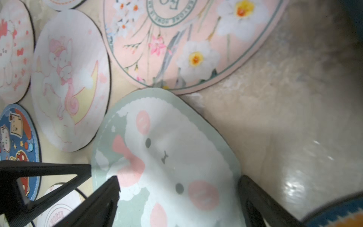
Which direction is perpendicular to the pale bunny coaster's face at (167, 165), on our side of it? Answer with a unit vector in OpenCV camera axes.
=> [-0.37, 0.06, -0.93]
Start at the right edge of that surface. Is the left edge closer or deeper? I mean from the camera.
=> deeper
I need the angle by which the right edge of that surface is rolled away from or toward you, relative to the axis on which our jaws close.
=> 23 deg toward
